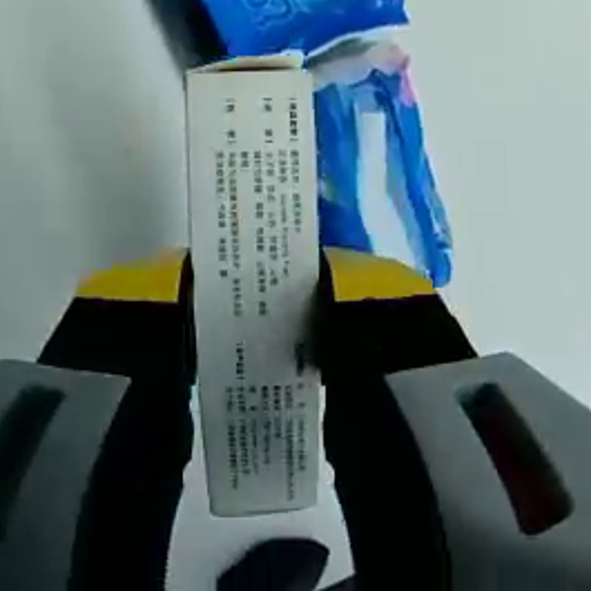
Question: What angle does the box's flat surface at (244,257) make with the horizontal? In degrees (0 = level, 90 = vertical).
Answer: 12 degrees

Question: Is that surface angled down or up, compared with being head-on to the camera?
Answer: down

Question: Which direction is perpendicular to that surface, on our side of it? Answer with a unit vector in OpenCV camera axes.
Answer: (0.13, 0.23, -0.96)

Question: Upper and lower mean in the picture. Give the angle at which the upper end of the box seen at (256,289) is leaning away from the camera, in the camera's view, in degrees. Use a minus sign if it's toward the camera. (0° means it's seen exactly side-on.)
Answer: -17

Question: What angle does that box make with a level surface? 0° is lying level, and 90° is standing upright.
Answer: 5 degrees

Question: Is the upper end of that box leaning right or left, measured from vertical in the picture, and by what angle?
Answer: left by 1 degree

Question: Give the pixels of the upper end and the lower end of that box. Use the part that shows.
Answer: (252,55) and (261,516)

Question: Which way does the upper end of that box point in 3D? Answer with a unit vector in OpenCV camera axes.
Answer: (-0.02, -0.97, -0.24)

